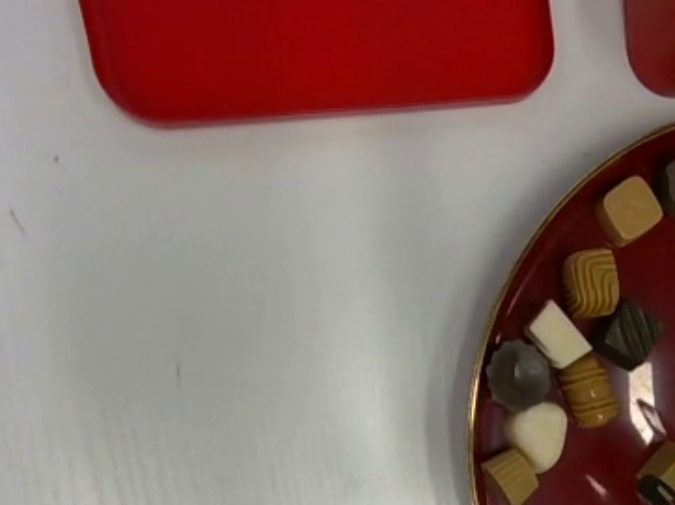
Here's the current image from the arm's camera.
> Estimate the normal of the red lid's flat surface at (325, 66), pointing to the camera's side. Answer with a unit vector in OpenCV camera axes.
x=0.00, y=-0.18, z=-0.98
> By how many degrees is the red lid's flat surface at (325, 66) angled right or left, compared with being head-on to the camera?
0 degrees
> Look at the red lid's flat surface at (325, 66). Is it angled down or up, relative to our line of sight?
Up
